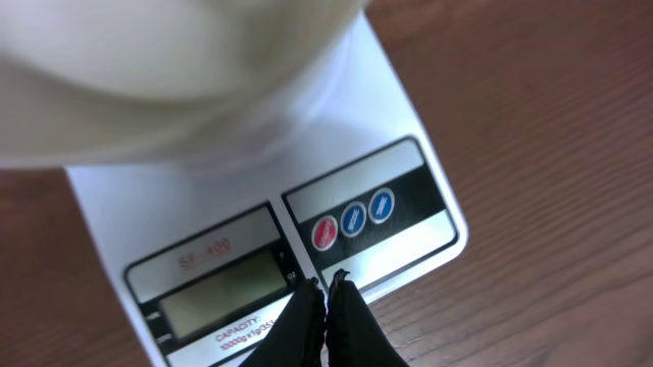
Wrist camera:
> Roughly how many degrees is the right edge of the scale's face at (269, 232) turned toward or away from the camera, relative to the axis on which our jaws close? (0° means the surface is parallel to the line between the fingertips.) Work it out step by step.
Normal (right, down, forward): x=0.11, y=-0.06, z=-0.99
Line between the fingertips: x=1.00, y=0.01, z=-0.01
Result: away by 7 degrees
